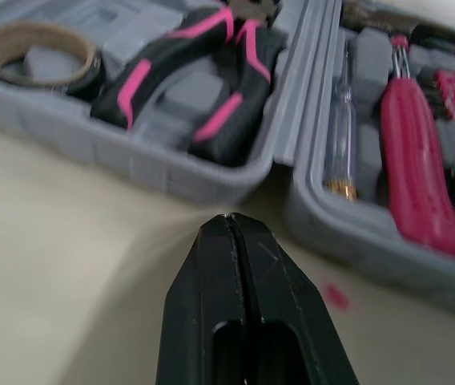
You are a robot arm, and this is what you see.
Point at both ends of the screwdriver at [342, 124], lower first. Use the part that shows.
[339, 199] and [346, 42]
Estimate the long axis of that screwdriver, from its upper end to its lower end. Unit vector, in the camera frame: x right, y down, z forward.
x=-0.27, y=0.69, z=-0.67
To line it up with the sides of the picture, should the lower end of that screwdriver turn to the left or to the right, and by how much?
turn it 3 degrees right
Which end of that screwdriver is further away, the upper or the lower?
upper
